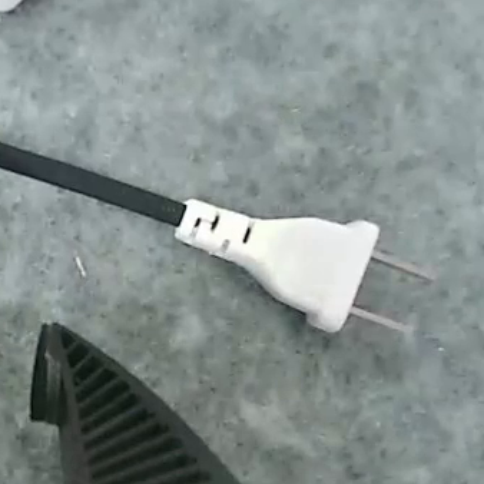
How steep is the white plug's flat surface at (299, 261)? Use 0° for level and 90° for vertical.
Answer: 21°
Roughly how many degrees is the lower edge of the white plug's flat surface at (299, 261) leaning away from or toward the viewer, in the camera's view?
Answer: toward by 6°
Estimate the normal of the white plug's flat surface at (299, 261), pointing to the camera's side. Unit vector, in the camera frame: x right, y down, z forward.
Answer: [0.05, -0.14, -0.99]
